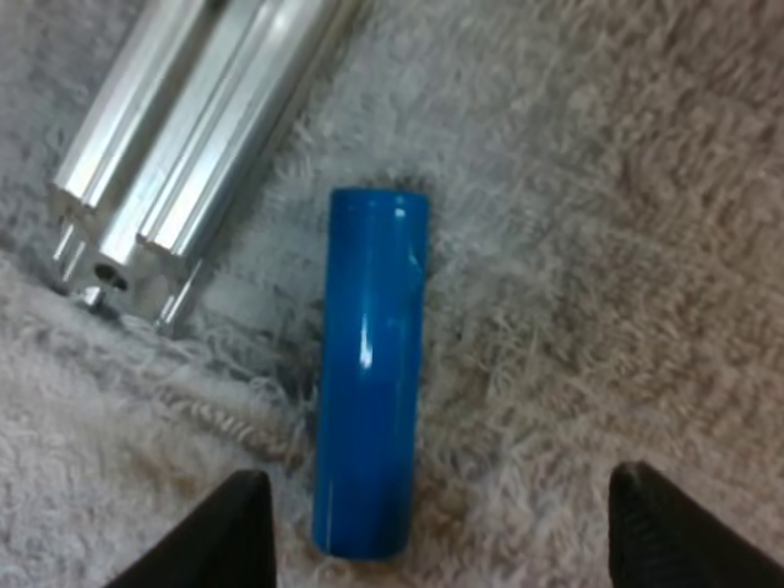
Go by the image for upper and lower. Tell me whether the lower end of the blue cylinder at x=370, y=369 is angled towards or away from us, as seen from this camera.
Away from us.
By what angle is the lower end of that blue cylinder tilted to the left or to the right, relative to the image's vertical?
4 degrees to the left.
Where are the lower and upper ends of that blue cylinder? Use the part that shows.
x=357, y=558 and x=381, y=190
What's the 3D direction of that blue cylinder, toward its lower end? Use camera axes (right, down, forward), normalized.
[-0.06, 1.00, 0.07]
